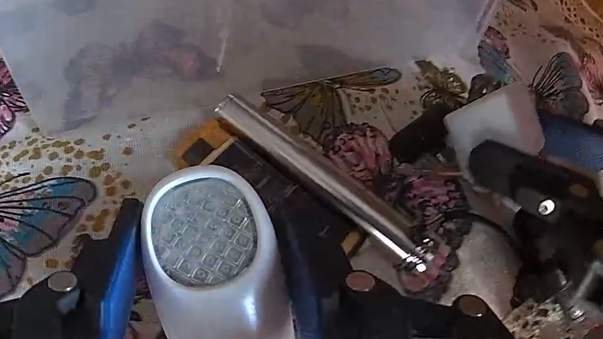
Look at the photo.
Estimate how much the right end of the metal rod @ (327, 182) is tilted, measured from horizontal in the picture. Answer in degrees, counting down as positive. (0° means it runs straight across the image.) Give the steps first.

Ends: right (431, 262); left (220, 101)
Result: 37

